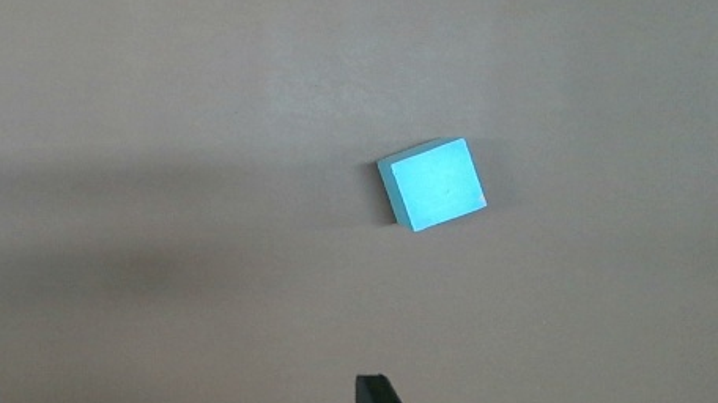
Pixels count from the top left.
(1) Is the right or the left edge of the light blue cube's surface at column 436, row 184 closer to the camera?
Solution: Left.
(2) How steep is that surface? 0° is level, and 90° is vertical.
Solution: 3 degrees.
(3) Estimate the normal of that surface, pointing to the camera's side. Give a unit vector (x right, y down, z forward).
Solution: (0.15, 0.06, -0.99)
